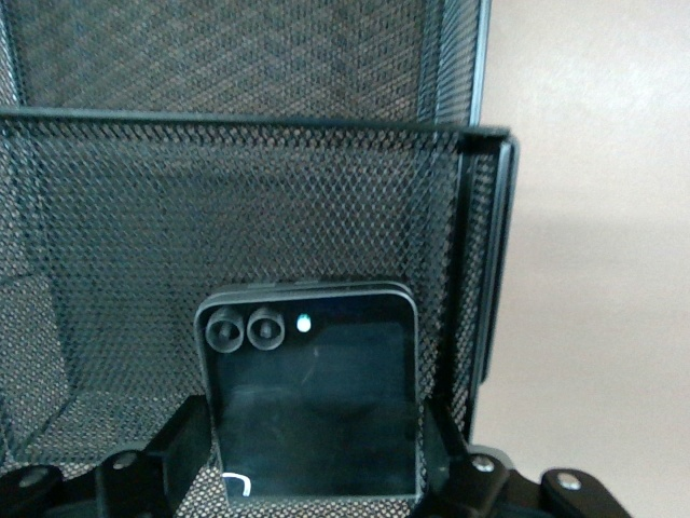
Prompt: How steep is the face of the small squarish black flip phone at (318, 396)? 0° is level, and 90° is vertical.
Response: 2°.

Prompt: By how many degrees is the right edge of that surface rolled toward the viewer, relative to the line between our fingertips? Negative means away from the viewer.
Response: 2

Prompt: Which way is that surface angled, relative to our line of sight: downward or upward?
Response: Down.

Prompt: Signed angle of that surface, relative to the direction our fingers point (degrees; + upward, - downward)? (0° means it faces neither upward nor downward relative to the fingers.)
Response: -8

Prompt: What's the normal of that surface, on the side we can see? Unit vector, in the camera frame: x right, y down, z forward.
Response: x=-0.02, y=0.25, z=-0.97

